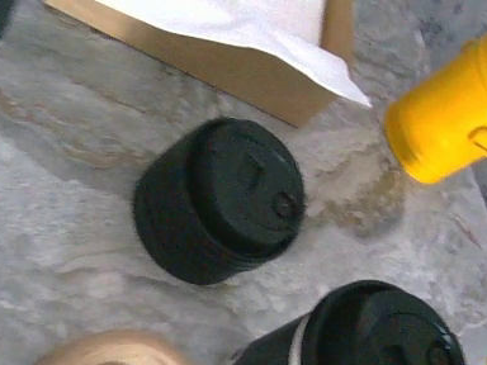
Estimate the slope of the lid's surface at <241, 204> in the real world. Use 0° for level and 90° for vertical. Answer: 7°
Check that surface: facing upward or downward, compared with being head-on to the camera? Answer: Up
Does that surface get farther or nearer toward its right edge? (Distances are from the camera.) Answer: Farther
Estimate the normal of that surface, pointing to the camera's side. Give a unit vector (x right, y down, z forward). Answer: (0.62, -0.34, -0.70)
